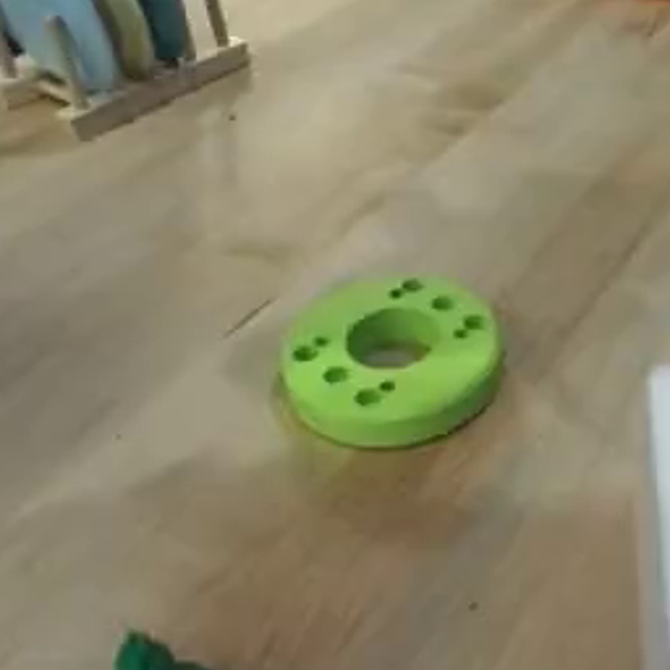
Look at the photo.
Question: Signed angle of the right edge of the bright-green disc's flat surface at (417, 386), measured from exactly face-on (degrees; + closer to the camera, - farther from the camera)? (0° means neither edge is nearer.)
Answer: 8

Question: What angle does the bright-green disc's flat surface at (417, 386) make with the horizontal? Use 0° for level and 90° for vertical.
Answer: 1 degree

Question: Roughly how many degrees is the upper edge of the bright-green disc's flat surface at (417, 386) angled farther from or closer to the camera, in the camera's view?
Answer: 45 degrees farther

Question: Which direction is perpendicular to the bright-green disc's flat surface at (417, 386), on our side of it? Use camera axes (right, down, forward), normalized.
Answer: (-0.14, -0.74, -0.66)

